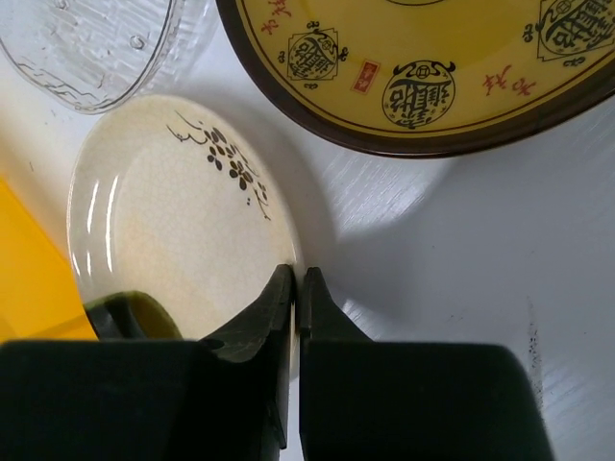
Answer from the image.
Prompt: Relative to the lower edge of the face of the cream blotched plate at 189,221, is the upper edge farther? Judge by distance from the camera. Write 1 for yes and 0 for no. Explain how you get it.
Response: Normal (right, down, forward): [-0.50, 0.20, -0.84]
Result: 0

